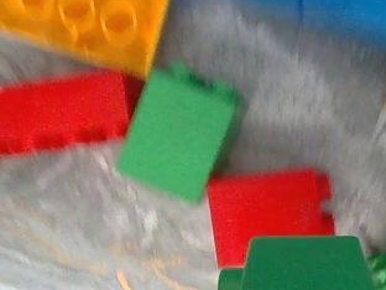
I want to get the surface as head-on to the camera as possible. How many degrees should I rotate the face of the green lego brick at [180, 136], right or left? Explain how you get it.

Normal (right, down, forward): x=-0.24, y=0.01, z=-0.97
Result: Turn it 15 deg right

